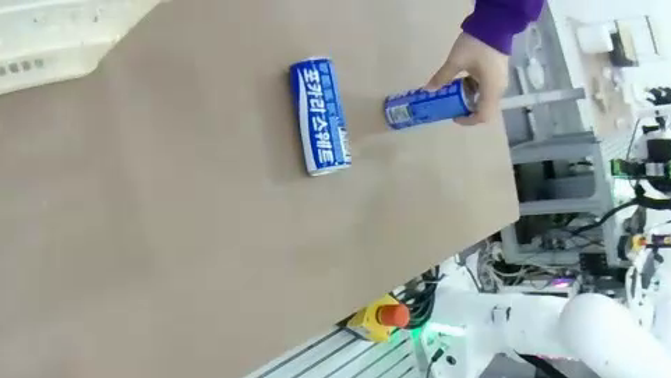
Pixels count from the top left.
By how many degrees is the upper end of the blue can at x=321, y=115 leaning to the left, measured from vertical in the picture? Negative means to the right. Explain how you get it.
Ends: upper x=311, y=58; lower x=330, y=172
Result: 9
